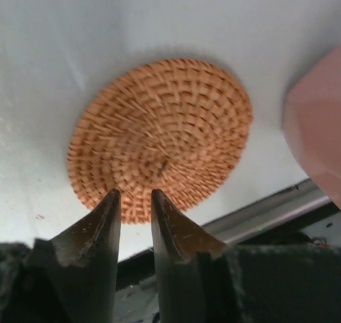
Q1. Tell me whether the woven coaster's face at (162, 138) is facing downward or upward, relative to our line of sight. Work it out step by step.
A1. Normal (right, down, forward): [0.37, 0.58, -0.72]
Result: Down.

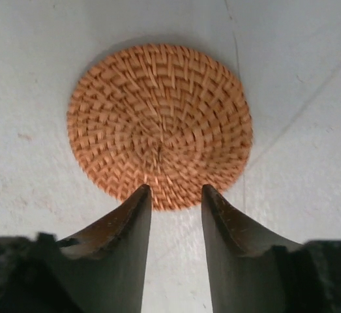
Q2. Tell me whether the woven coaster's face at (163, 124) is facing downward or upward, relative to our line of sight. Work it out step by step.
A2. Normal (right, down, forward): [-0.05, 0.57, -0.82]
Result: Down.

